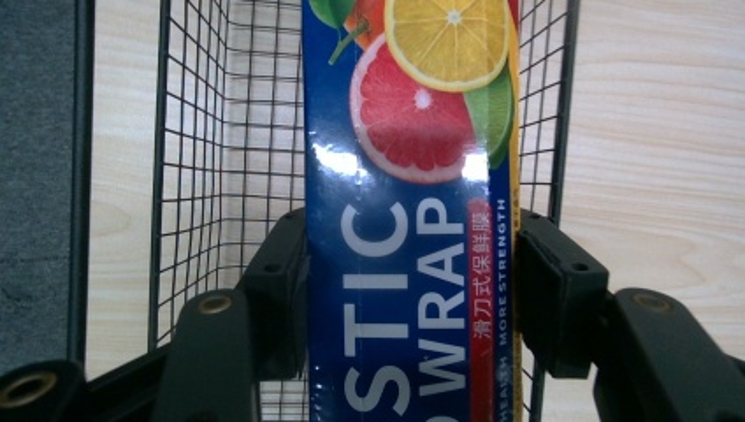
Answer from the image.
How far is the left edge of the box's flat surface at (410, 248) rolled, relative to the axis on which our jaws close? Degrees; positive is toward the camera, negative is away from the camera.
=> -2
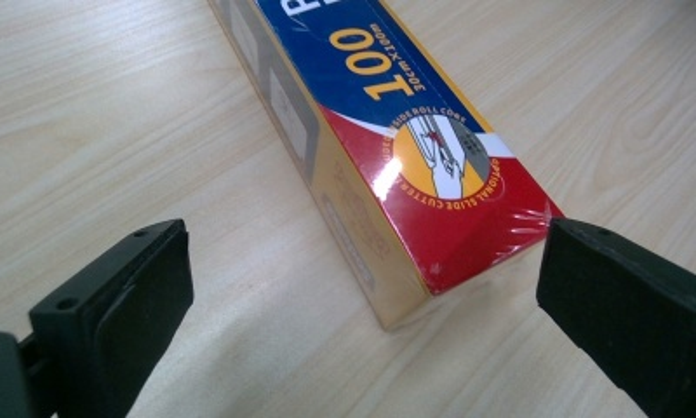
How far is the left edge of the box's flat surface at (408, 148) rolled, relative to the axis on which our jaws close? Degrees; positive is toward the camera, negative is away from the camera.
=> 5
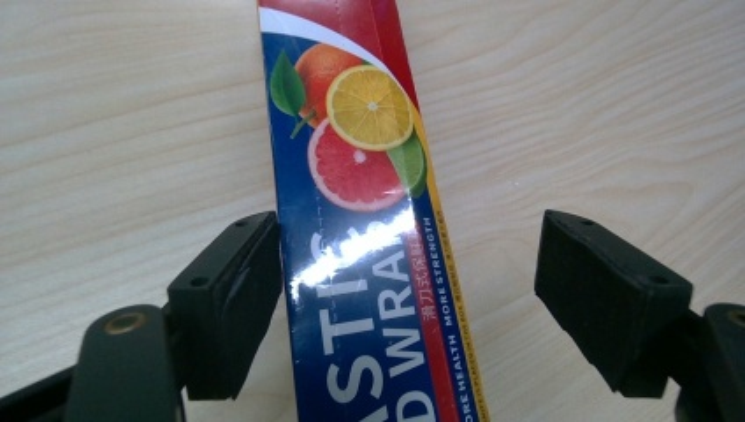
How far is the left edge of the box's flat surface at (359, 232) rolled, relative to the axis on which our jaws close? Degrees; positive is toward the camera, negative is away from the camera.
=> 7
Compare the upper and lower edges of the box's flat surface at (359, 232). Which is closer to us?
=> the lower edge
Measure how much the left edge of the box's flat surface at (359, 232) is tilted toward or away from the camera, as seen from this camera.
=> 5 degrees toward the camera
